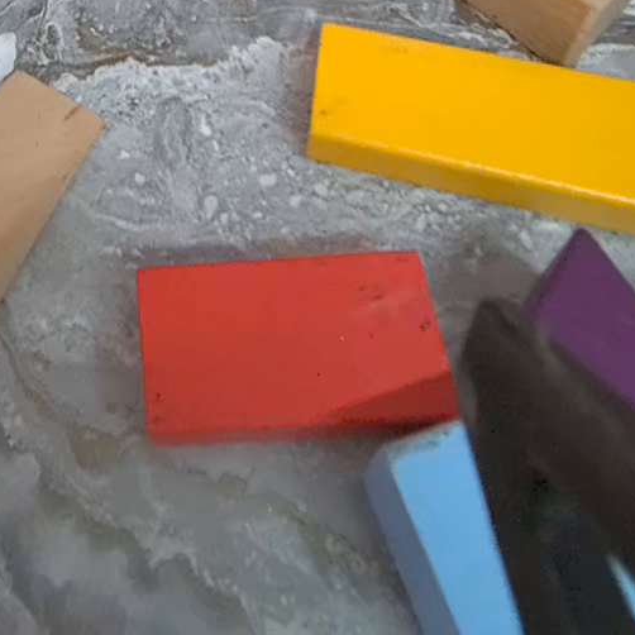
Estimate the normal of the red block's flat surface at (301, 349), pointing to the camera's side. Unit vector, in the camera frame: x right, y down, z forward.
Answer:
[0.11, -0.25, -0.96]
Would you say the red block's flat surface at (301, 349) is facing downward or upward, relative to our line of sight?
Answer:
up
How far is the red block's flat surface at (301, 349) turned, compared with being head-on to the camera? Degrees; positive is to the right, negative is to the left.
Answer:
5
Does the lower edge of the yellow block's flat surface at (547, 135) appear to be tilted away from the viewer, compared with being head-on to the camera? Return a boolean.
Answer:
false
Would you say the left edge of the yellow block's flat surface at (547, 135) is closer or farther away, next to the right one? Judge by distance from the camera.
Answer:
closer
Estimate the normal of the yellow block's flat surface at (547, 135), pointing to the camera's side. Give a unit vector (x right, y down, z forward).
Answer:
[0.11, -0.24, -0.97]
